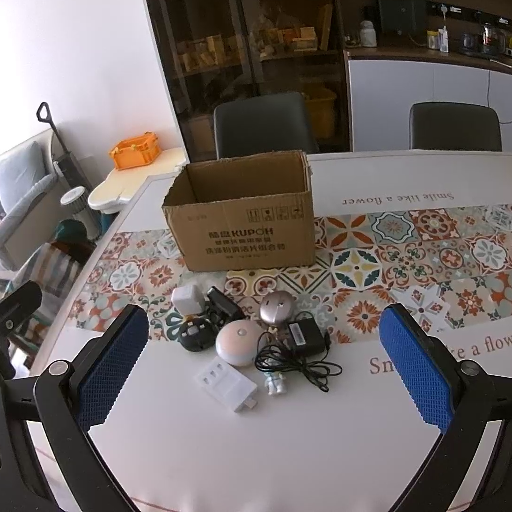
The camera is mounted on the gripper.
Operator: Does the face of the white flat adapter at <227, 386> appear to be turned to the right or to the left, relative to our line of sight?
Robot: left
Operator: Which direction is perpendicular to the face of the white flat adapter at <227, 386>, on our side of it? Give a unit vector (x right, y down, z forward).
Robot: x=-0.20, y=-0.70, z=-0.69
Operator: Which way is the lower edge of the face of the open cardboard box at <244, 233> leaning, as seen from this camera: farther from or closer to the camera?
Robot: farther
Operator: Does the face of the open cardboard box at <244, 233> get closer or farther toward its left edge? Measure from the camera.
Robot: farther
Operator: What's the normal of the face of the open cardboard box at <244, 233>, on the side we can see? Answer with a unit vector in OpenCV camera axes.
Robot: x=-0.08, y=0.73, z=-0.68
